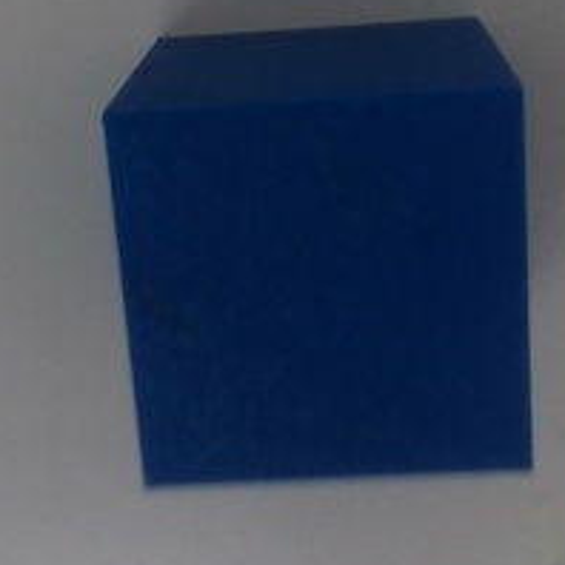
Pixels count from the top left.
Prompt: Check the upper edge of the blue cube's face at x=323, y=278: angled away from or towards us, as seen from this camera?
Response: Towards us

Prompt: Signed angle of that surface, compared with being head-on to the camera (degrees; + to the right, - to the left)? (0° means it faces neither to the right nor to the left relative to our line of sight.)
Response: 0

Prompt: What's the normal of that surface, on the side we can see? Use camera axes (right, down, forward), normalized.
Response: [-0.03, 0.30, -0.95]

